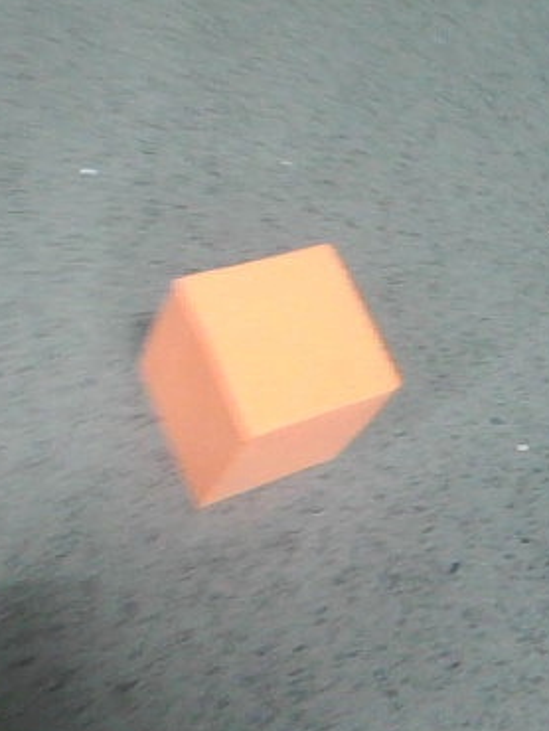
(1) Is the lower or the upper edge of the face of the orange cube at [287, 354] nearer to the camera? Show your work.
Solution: Normal (right, down, forward): x=0.32, y=-0.46, z=-0.83
Result: the lower edge
